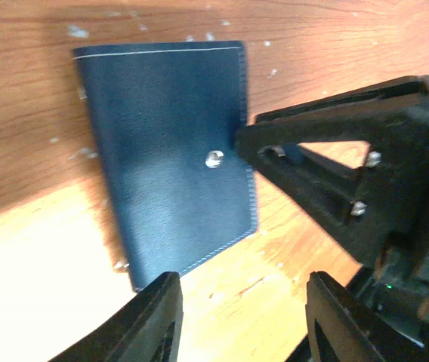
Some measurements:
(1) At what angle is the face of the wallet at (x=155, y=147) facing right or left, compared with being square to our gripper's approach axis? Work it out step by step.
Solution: Normal (right, down, forward): [0.60, 0.25, -0.76]
Fingers: [0.09, -0.42, 0.91]
Result: 42 degrees right
